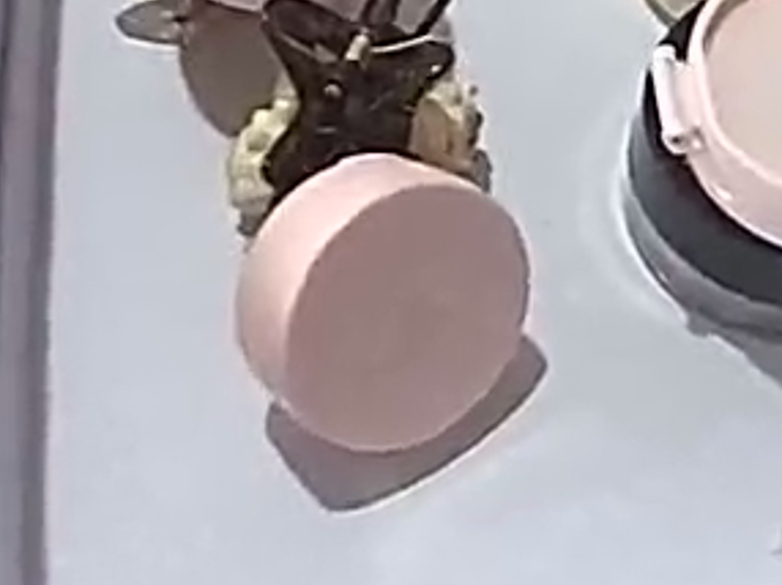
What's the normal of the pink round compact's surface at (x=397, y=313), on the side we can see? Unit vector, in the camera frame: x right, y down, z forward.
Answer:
x=0.50, y=0.38, z=-0.78
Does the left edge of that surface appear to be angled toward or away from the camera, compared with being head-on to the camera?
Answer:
toward the camera
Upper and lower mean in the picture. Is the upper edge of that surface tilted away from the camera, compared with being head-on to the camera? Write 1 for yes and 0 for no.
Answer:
0
